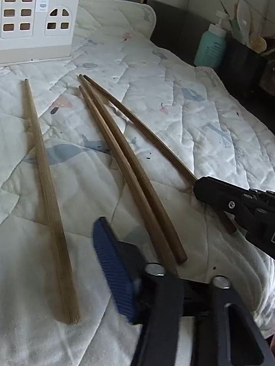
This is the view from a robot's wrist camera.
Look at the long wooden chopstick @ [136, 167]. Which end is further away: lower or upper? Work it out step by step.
Ends: upper [79, 75]; lower [182, 263]
Axis, lower to upper (right, down, forward): [-0.41, -0.76, 0.51]
Result: the upper end
